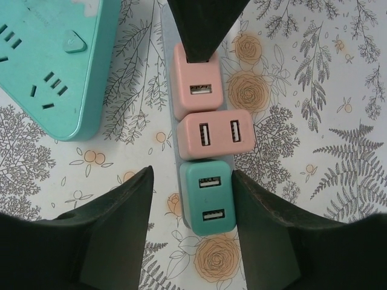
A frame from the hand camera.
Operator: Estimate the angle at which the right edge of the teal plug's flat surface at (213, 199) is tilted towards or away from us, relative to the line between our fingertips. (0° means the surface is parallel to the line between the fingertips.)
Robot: 7° away from us
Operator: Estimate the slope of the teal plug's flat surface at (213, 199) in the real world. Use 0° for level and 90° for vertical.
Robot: 3°
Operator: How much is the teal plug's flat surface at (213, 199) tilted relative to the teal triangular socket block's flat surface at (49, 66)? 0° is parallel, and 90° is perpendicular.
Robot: 8°
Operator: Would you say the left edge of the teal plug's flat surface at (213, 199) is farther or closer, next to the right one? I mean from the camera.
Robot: closer
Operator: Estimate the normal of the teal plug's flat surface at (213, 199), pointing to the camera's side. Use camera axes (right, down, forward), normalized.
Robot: [0.11, -0.04, -0.99]
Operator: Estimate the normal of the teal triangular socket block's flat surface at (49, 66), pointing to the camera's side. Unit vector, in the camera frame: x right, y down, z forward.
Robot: [0.02, 0.07, -1.00]
